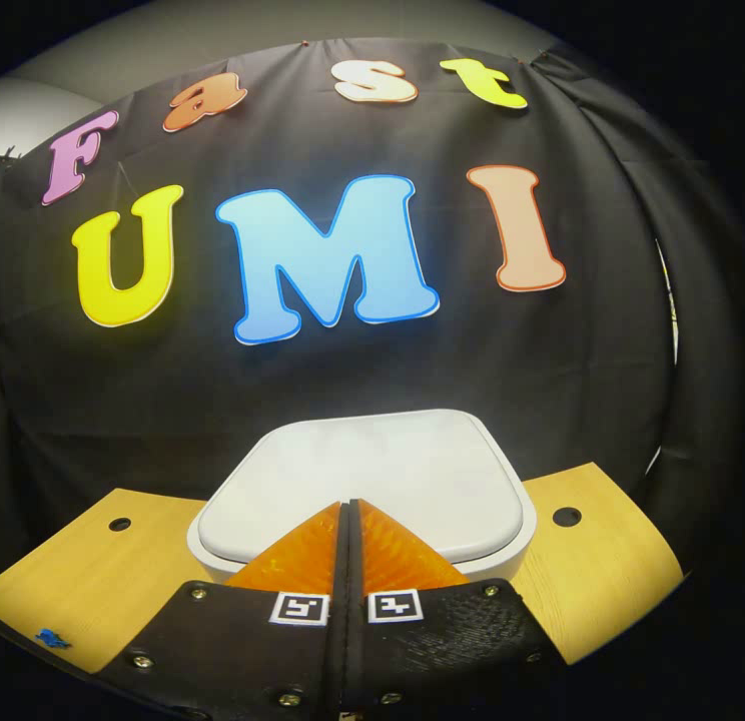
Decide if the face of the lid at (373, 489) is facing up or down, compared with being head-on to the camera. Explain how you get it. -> Normal (right, down, forward): x=-0.07, y=-0.97, z=-0.25
Result: up
